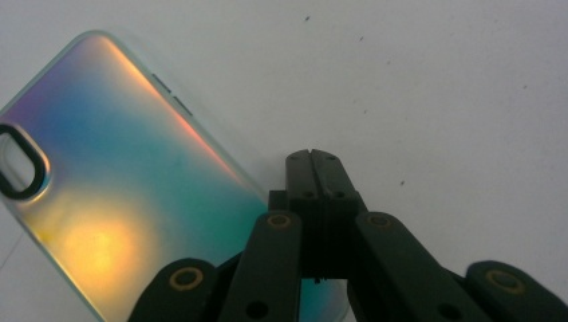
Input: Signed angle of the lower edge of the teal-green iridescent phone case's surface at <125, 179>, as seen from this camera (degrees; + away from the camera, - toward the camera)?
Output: -2
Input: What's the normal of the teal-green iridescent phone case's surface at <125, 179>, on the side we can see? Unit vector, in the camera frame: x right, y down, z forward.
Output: x=-0.04, y=-0.09, z=-1.00
